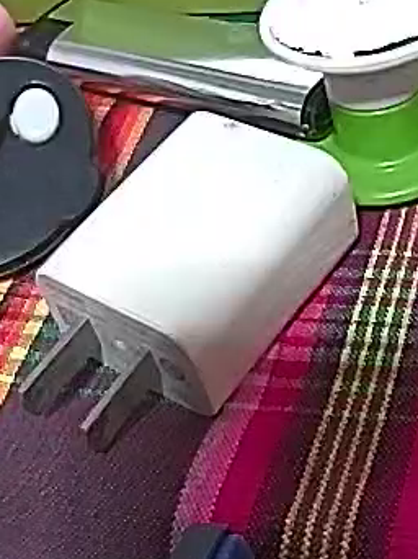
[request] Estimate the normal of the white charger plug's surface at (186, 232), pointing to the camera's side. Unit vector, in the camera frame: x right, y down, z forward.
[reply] x=-0.21, y=-0.65, z=-0.73
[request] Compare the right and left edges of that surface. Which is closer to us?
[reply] right
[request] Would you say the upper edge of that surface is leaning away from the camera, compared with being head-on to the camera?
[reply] yes
